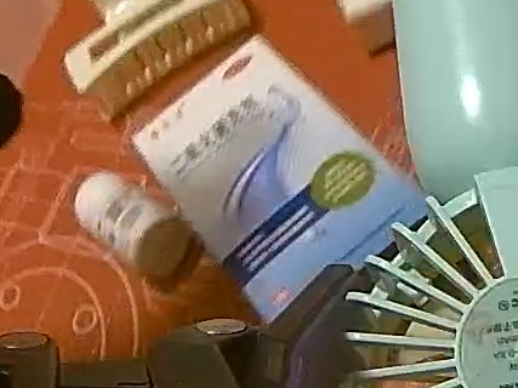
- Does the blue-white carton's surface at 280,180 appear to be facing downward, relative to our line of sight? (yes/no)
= No
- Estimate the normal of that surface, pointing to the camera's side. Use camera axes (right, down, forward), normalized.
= x=-0.44, y=-0.52, z=-0.73
